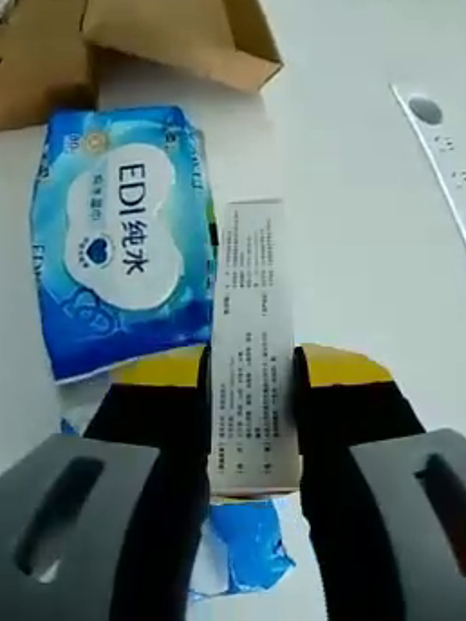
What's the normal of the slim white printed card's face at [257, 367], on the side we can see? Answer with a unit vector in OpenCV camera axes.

x=-0.10, y=-0.49, z=-0.87

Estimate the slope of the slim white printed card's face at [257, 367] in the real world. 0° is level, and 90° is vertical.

22 degrees.

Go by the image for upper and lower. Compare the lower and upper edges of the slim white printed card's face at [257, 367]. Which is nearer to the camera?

Lower.

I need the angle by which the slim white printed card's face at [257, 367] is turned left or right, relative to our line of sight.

3 degrees left.

